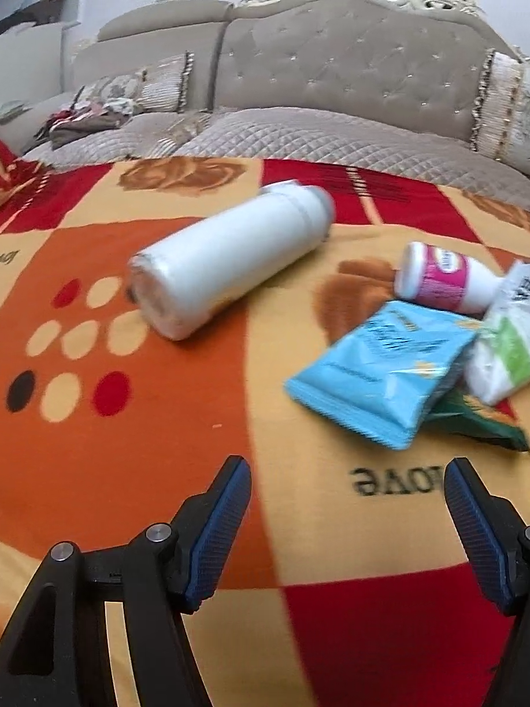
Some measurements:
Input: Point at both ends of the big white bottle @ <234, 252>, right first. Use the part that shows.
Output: <331, 199> and <142, 315>
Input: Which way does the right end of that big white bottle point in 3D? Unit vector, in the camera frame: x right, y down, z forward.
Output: [0.64, -0.59, 0.49]
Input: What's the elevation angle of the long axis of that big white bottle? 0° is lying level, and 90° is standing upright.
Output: 0°
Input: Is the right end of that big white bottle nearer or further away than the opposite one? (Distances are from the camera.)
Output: Further away
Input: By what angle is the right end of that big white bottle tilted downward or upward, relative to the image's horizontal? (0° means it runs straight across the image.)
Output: Upward by 31°
